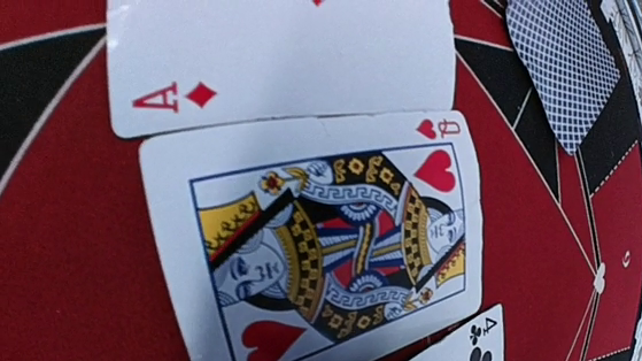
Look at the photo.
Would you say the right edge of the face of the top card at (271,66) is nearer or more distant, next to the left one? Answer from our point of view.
More distant
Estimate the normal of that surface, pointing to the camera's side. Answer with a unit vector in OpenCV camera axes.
x=0.44, y=-0.02, z=-0.90
